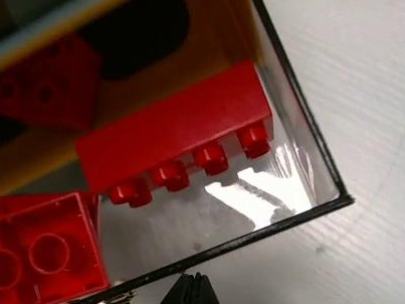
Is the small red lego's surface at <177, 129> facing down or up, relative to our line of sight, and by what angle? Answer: 16 degrees up.
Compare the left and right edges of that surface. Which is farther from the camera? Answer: The left edge.
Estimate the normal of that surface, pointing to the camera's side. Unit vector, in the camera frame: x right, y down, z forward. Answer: [-0.22, -0.21, -0.95]
